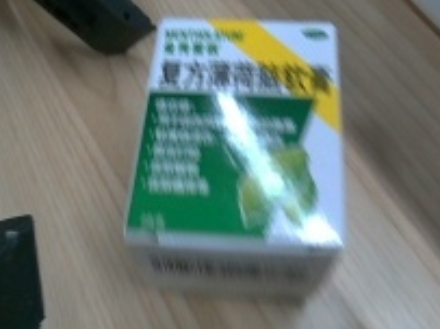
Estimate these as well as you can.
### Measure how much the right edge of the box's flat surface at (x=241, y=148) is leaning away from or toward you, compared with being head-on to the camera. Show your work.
Normal (right, down, forward): x=-0.04, y=-0.52, z=-0.85
Result: 0 deg.

